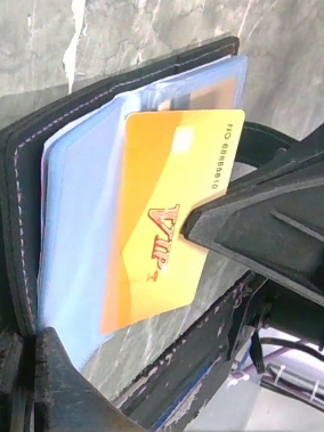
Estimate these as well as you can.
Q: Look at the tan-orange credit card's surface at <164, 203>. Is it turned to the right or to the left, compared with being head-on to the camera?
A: right
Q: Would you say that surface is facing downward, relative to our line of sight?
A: yes
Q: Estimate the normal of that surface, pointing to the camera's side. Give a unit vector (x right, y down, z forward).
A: (0.67, 0.38, -0.64)
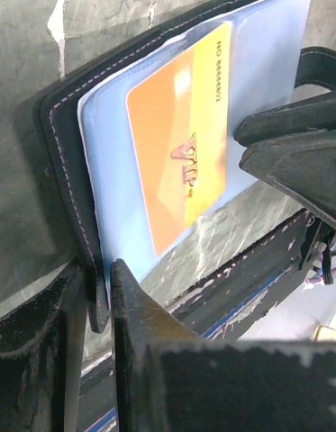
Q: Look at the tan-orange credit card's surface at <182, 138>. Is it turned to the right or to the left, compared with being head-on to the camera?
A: right
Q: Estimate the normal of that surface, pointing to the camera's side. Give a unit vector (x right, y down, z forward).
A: (0.78, 0.39, -0.49)
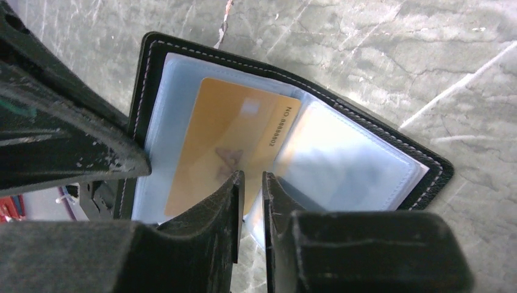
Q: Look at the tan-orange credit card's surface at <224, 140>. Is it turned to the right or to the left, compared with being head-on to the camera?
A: right
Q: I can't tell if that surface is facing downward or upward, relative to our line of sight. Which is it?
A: down
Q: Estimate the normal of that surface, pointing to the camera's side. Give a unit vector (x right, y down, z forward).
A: (0.38, 0.55, -0.74)
